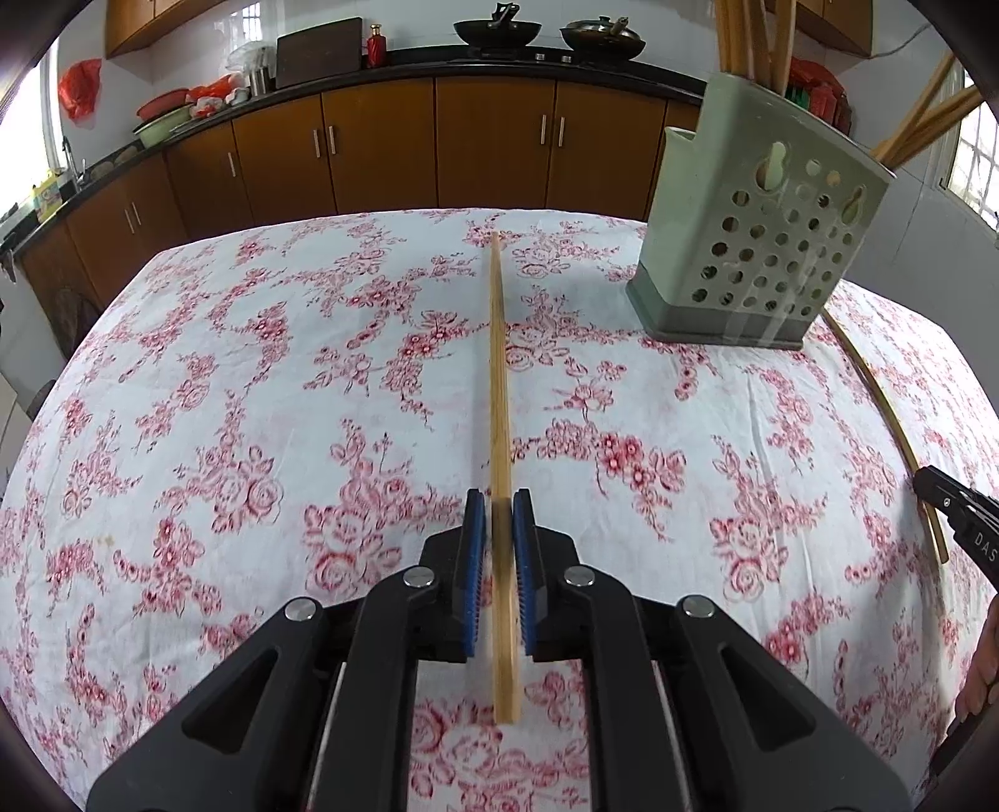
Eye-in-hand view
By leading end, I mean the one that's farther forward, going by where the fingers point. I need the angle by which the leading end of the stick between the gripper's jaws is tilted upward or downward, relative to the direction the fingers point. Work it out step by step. Ends: upper (494, 232); lower (507, 723)
Axis, lower to upper (right, down, forward): (-0.02, -0.76, 0.65)
Fingers: (-0.01, -0.26, 0.96)
Result: upward by 34°
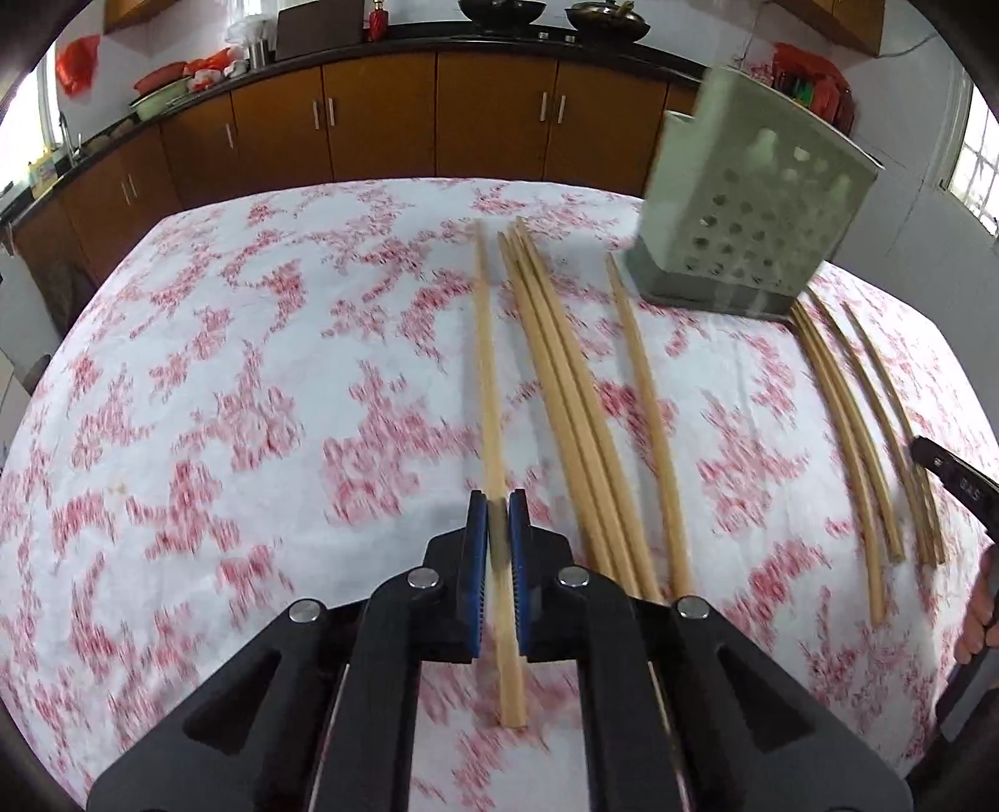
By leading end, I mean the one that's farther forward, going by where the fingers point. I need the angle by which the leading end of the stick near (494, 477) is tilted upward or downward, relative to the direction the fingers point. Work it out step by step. Ends: upper (477, 221); lower (513, 728)
Axis, lower to upper (right, down, forward): (-0.07, -0.81, 0.58)
Fingers: (-0.01, -0.26, 0.96)
Result: upward by 39°
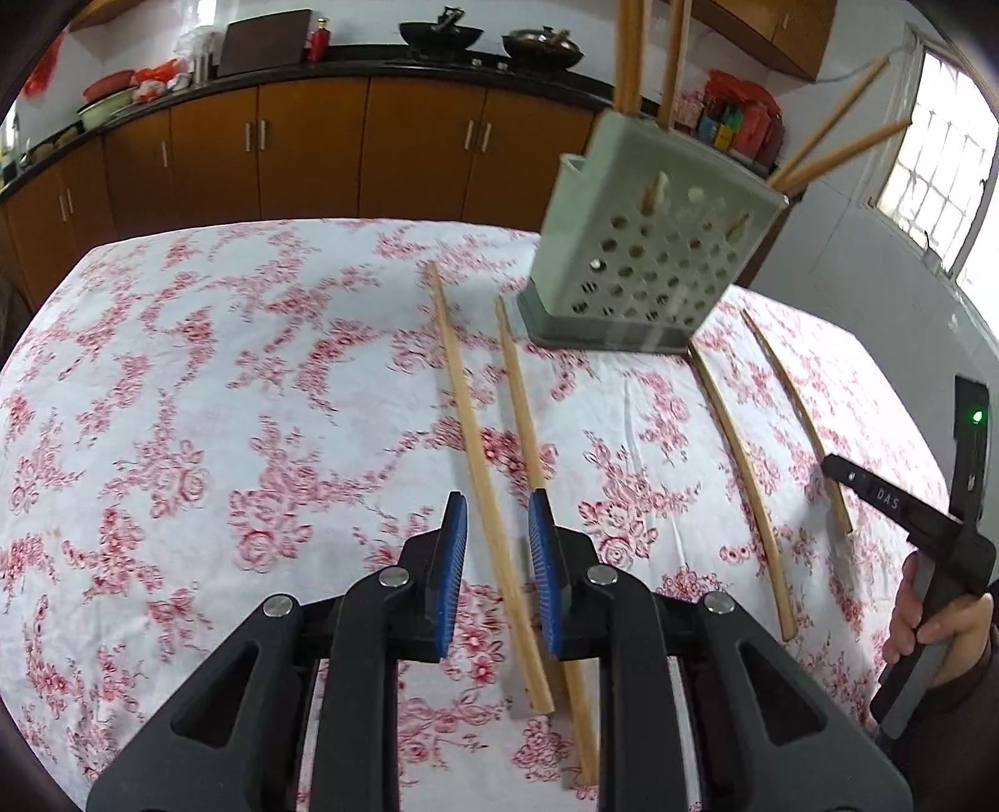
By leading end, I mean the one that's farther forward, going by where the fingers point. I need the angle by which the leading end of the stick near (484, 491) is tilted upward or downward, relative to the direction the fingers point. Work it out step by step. Ends: upper (432, 262); lower (544, 714)
Axis, lower to upper (right, down, forward): (-0.23, -0.77, 0.59)
Fingers: (-0.01, -0.26, 0.96)
Result: upward by 37°
